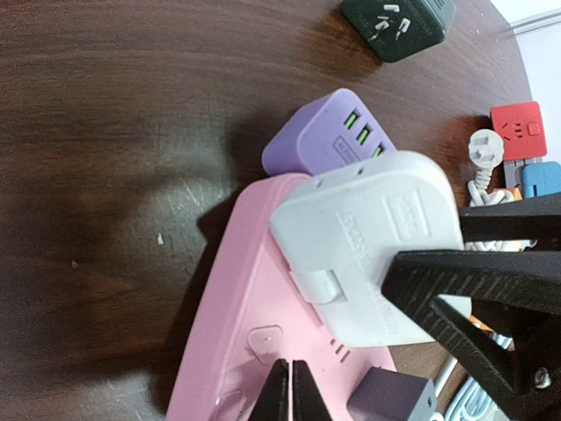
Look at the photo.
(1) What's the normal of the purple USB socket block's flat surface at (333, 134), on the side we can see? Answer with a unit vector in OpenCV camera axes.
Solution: x=0.49, y=-0.02, z=-0.87
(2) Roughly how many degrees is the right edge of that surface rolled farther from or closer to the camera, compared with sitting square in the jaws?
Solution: farther by 31 degrees
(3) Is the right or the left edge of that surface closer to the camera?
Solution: left
